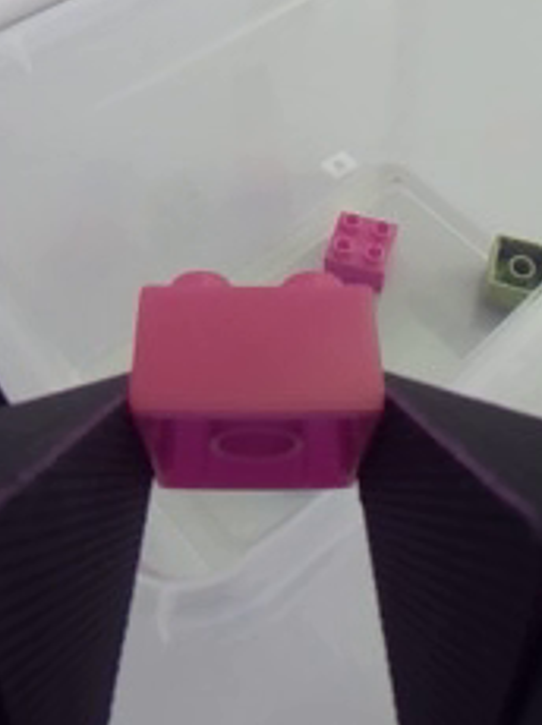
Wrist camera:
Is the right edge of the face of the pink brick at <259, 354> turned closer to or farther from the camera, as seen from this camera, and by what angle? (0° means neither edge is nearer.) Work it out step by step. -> Normal (right, down, forward): [0.01, -0.39, -0.92]
Result: 0°.
